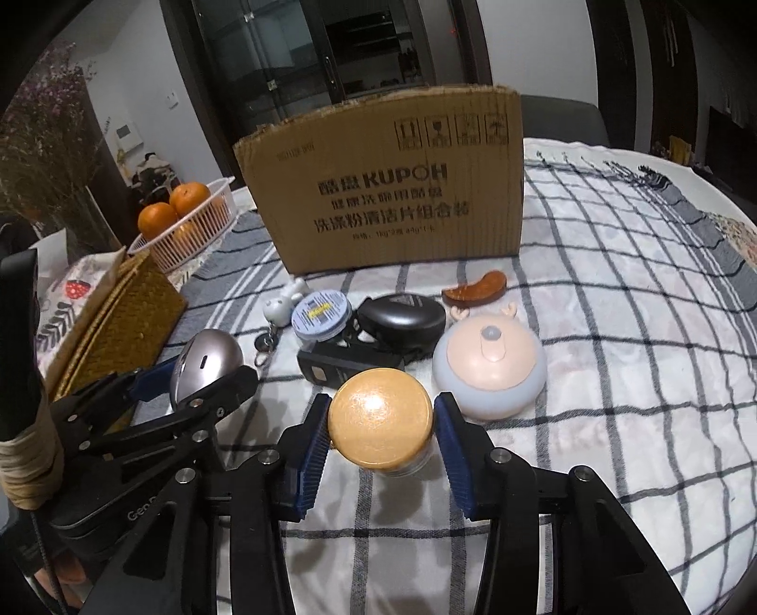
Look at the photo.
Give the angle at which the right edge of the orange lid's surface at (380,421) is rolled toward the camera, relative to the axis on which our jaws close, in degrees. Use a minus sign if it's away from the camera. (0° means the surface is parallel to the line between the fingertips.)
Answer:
13
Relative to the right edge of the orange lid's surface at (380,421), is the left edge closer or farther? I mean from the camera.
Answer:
farther
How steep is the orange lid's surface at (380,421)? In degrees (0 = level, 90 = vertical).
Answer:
7°
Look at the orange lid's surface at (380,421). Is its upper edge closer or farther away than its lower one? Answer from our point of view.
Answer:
farther away
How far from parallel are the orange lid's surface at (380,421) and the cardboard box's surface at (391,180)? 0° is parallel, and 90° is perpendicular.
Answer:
83°
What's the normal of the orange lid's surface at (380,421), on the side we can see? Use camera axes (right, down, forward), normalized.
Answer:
(-0.24, -0.59, -0.77)
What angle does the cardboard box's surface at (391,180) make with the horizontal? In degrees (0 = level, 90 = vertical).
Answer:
90°
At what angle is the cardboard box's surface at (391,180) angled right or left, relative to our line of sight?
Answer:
7° left
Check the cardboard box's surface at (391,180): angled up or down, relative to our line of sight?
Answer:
down
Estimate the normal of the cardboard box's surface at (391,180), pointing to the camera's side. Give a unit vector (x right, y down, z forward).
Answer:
(-0.15, 0.73, -0.67)
